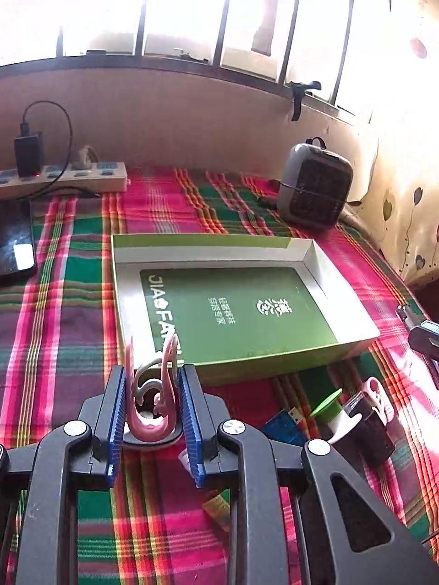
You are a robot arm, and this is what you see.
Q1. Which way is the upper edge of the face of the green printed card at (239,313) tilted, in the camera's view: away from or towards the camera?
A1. away

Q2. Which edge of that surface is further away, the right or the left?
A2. right

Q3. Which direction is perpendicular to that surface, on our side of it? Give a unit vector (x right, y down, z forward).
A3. (0.27, -0.70, -0.66)

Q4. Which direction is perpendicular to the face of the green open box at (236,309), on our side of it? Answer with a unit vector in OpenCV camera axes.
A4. (0.27, -0.70, -0.66)

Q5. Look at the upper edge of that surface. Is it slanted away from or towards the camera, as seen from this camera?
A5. away

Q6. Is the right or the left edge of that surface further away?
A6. right

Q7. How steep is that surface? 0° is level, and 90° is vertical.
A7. 1 degree

